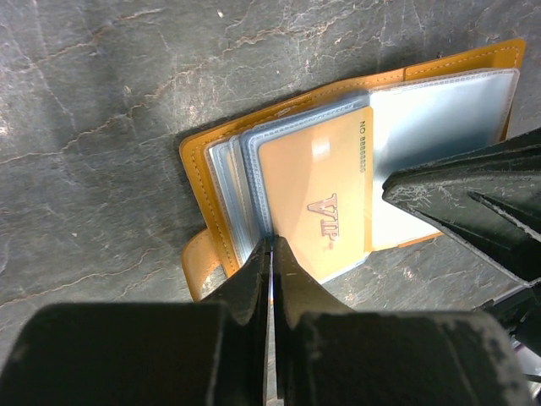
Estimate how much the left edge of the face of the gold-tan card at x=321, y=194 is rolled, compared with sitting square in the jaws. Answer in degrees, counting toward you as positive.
25

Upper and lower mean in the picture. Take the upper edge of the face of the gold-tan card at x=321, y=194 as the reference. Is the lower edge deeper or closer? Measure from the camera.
deeper

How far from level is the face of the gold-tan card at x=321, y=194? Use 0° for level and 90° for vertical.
3°

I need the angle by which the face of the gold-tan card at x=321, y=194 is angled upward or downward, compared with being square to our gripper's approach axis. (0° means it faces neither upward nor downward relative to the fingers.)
upward by 20°

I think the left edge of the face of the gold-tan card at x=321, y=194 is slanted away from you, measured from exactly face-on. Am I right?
no

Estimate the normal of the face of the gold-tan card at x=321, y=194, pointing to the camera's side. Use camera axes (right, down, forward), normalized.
(0.41, 0.44, -0.80)

